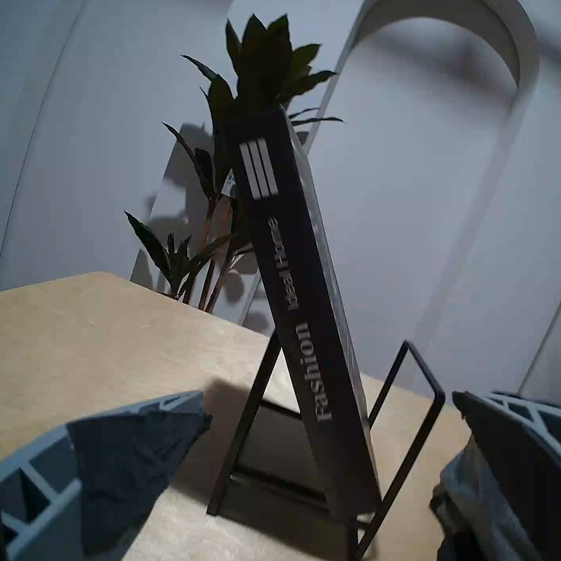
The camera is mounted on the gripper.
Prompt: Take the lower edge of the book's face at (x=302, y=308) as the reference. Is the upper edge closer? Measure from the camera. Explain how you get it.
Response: Normal (right, down, forward): x=-0.16, y=0.13, z=-0.98
Result: yes

